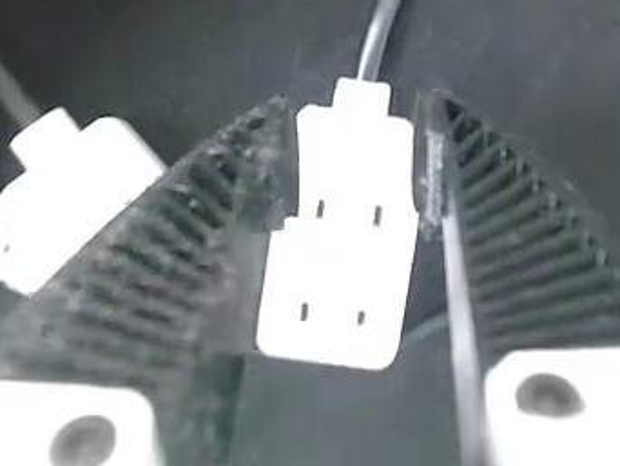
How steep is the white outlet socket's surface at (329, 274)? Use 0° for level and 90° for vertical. 4 deg
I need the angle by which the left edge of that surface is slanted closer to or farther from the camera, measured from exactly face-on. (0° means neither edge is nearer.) Closer by 8 deg
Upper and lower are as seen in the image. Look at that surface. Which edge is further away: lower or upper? Lower
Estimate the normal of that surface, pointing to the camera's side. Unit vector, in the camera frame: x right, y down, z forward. [0.10, 0.30, -0.95]
